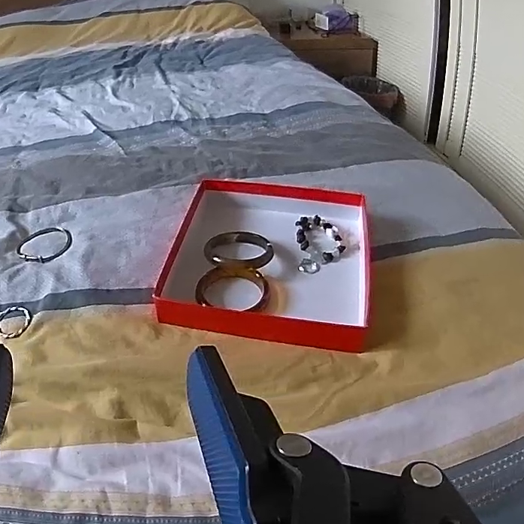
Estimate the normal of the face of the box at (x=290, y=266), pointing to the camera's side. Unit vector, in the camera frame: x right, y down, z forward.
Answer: (0.07, -0.71, -0.70)
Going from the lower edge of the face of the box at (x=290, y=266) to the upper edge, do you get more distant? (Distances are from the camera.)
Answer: yes
